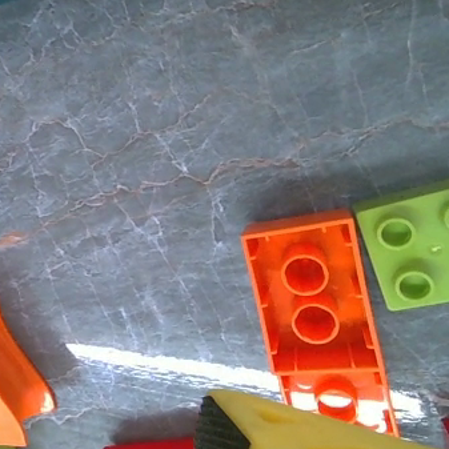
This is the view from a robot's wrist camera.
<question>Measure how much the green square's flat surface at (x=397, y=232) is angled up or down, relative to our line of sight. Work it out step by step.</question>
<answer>Normal (right, down, forward): (-0.11, 0.12, -0.99)
Result: Down by 8 degrees.</answer>
